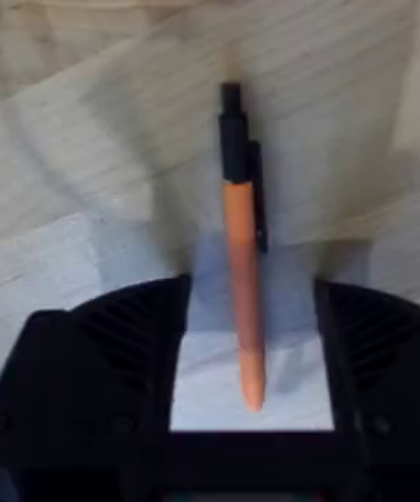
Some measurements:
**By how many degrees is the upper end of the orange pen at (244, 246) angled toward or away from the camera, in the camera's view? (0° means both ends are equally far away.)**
Toward by 32 deg

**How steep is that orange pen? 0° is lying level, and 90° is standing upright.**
1 deg

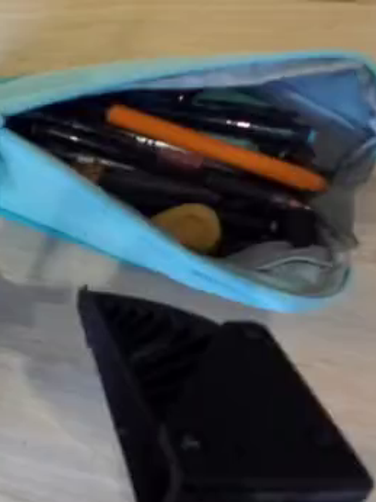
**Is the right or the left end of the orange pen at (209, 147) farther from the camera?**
Right

